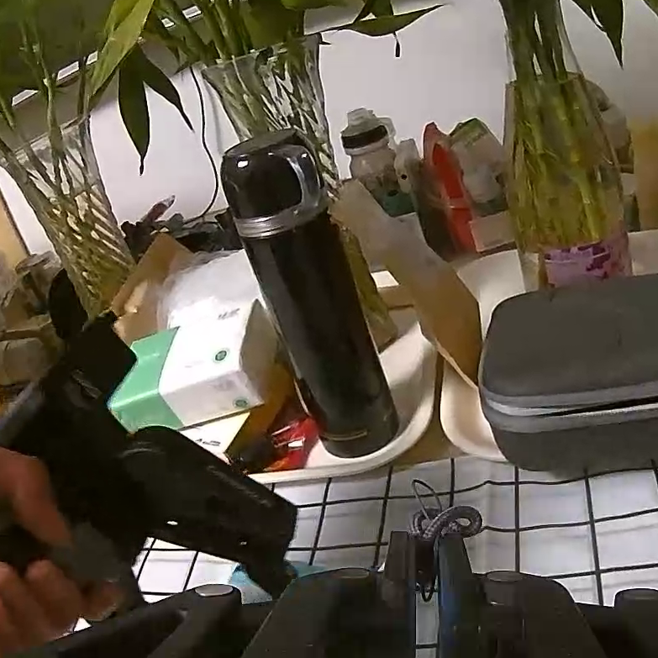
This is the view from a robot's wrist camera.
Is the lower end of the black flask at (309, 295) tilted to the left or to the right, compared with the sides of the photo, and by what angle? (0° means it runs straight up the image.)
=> 20 degrees to the right
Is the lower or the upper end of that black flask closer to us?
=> The upper end
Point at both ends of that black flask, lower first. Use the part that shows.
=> (370, 453) and (253, 138)
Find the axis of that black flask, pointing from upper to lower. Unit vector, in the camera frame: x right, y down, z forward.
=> (0.30, 0.81, 0.50)
